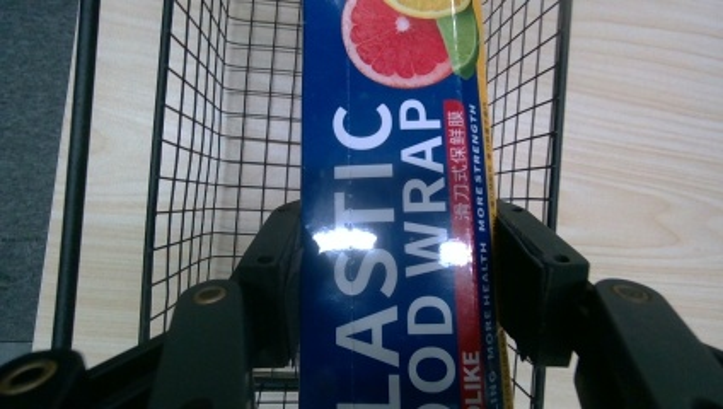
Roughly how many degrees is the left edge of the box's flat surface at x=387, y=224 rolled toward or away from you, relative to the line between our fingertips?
1° away
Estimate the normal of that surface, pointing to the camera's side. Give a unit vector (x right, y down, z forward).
x=-0.01, y=-0.13, z=-0.99
